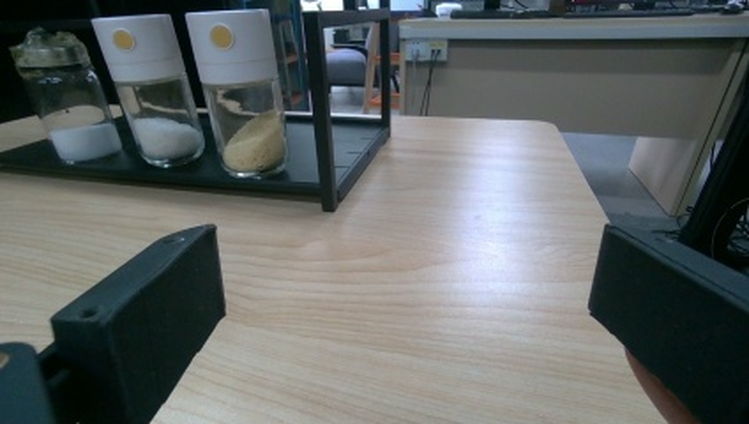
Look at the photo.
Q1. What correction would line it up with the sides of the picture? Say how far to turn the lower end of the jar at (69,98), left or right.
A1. Turn it 21° left

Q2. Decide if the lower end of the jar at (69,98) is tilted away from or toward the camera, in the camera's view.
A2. Away

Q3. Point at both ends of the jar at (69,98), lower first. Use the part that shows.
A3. (92,159) and (42,29)

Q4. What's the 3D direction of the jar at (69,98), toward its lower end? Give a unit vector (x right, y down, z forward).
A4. x=0.01, y=0.88, z=0.47

